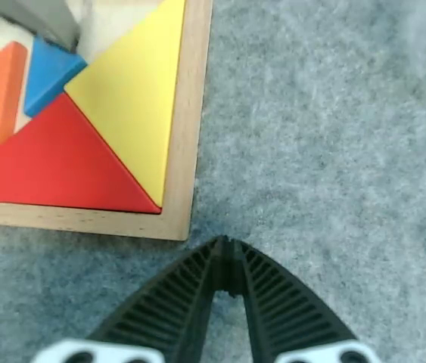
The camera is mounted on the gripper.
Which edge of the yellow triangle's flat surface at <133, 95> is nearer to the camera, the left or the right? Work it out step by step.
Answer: Normal (right, down, forward): [-0.18, -0.15, -0.97]
Result: Right.
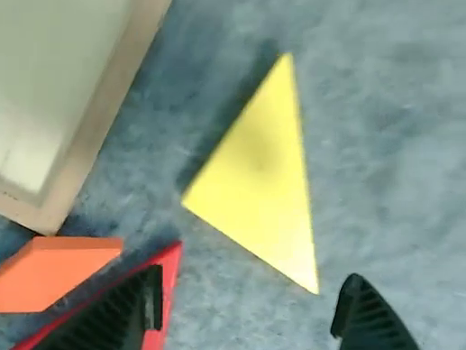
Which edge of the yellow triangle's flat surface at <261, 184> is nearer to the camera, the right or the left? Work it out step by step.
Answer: Normal (right, down, forward): [0.11, 0.18, -0.98]
Result: Left.
